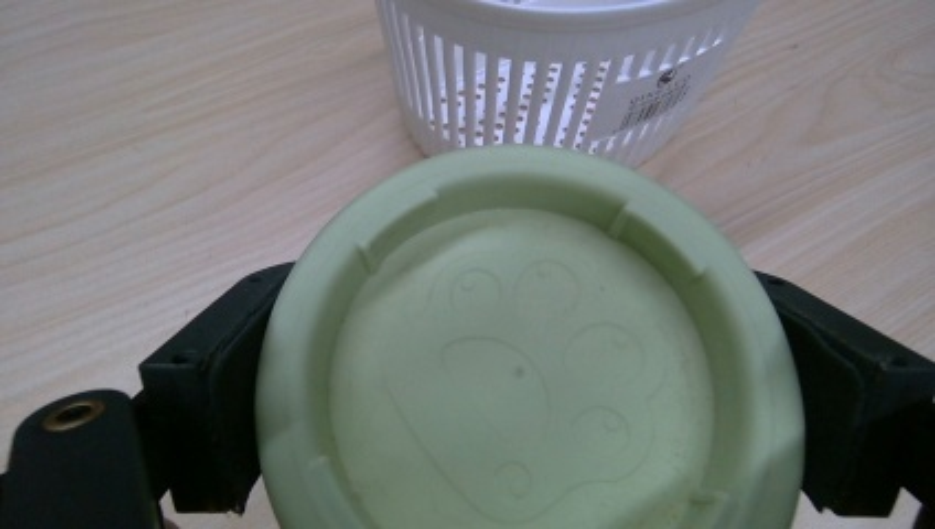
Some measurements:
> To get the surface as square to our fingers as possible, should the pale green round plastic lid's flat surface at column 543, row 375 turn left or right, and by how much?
turn it 1° right
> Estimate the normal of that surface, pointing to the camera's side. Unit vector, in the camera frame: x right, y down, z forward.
[-0.01, -0.31, -0.95]
